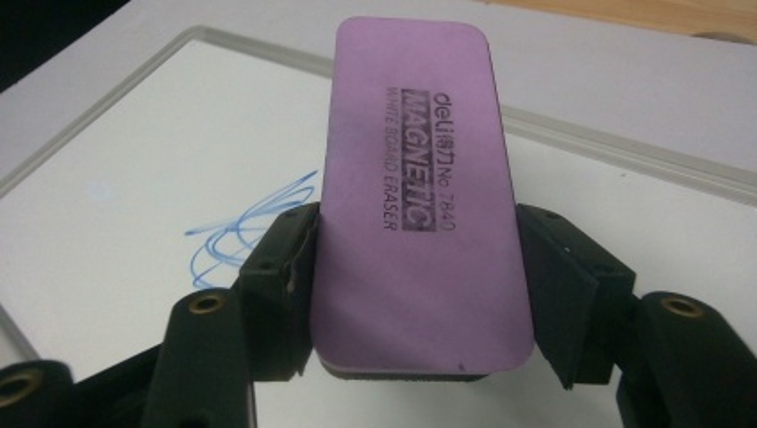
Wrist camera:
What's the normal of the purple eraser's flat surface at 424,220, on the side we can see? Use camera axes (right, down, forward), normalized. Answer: x=0.02, y=-0.41, z=-0.91
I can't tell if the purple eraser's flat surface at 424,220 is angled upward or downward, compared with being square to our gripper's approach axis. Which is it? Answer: Upward
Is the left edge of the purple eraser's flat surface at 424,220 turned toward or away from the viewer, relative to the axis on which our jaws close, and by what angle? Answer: 0 deg
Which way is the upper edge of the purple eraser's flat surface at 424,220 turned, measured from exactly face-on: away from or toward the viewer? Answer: Away from the viewer
